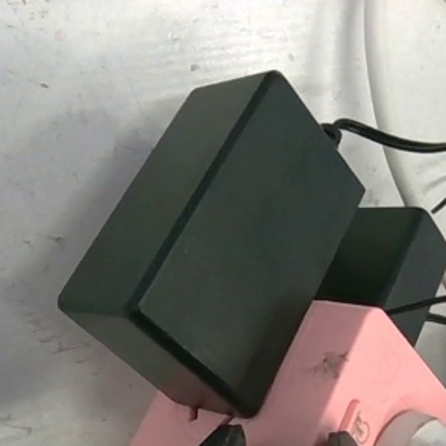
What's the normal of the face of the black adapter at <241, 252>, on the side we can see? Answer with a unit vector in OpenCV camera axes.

x=0.62, y=-0.08, z=-0.78

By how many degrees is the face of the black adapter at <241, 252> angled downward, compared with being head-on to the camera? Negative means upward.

-4

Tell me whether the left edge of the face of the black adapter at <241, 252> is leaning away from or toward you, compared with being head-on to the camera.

Toward me

